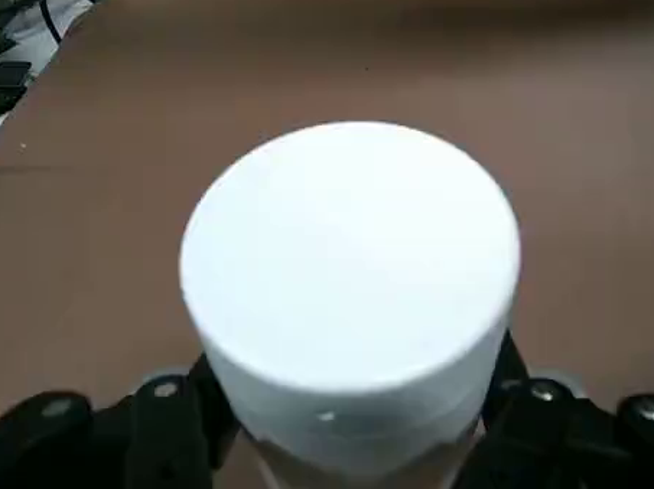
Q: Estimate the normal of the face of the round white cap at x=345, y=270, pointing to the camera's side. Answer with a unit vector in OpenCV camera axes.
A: x=-0.09, y=-0.56, z=-0.83
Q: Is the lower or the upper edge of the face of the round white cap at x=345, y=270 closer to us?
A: lower
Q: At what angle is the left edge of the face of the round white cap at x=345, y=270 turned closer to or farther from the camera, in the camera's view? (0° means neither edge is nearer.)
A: 4 deg farther
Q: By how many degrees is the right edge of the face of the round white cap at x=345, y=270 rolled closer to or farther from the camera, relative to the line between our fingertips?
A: 2 deg farther
